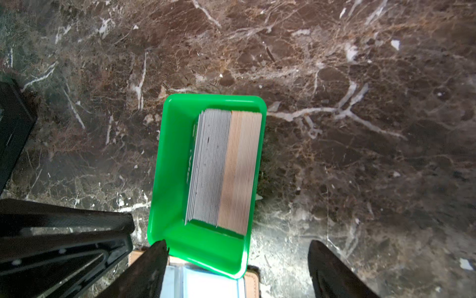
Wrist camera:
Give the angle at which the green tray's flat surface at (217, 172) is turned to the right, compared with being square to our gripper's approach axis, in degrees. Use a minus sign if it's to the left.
-22
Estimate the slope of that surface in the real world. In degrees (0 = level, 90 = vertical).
0 degrees
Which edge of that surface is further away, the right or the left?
left
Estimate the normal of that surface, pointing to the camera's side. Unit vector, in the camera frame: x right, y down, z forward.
(-0.31, -0.08, -0.95)
